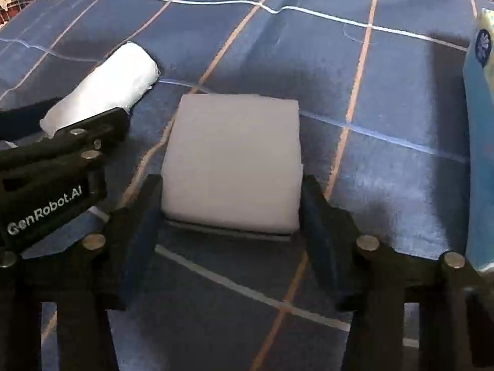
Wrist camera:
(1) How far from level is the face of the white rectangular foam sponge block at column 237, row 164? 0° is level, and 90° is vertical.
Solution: 6°
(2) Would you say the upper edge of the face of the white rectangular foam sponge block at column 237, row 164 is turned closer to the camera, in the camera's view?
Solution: No
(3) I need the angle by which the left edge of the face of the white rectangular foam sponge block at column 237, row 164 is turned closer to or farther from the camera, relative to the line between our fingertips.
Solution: 6° farther from the camera
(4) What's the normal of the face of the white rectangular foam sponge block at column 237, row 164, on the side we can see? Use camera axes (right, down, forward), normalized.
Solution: (-0.05, -0.37, -0.93)
